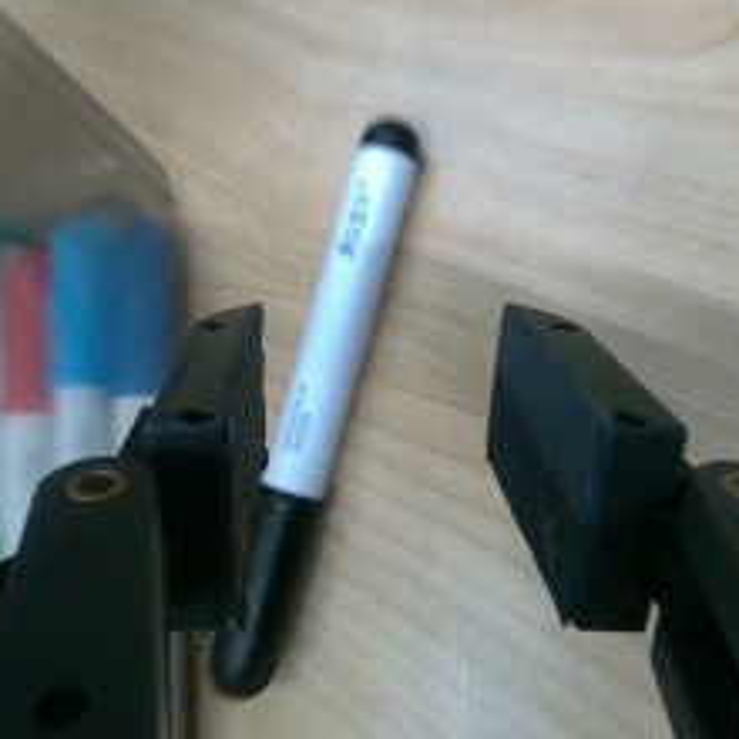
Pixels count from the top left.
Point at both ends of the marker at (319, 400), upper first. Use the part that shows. (390, 120) and (244, 697)
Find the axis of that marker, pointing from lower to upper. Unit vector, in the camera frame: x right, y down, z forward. [0.24, -0.97, 0.05]
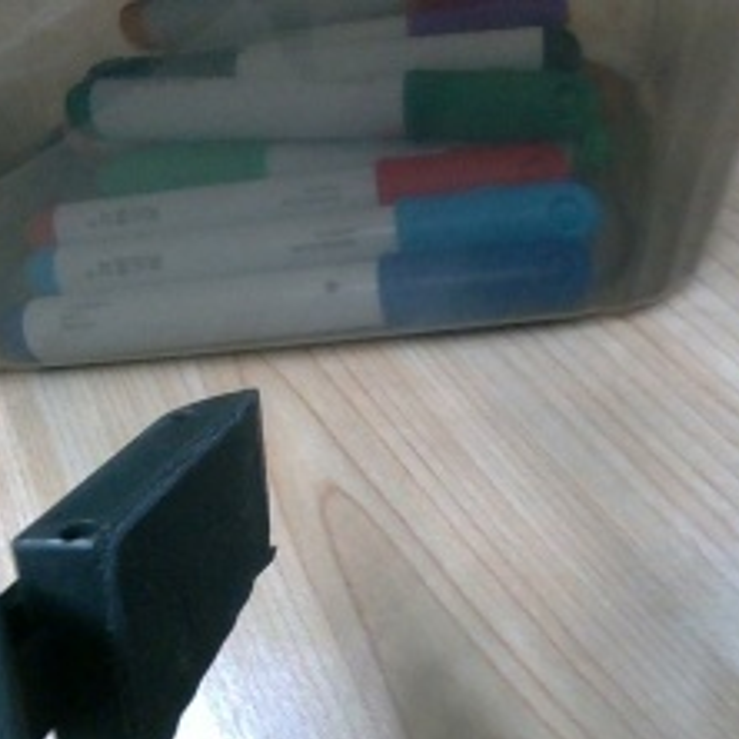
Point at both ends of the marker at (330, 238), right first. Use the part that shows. (599, 203) and (27, 277)
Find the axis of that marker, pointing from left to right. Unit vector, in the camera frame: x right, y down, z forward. [0.97, -0.12, -0.19]
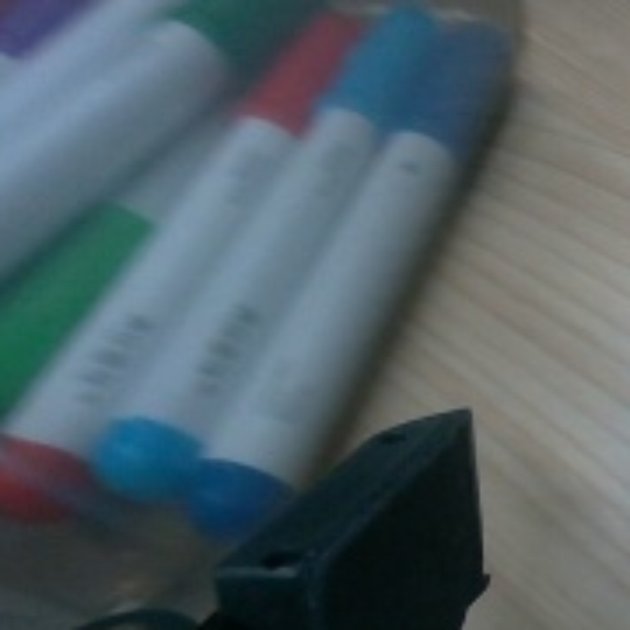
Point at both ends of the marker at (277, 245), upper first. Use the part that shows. (421, 7) and (126, 495)
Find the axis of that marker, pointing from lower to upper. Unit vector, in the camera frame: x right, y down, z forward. [0.37, -0.76, 0.54]
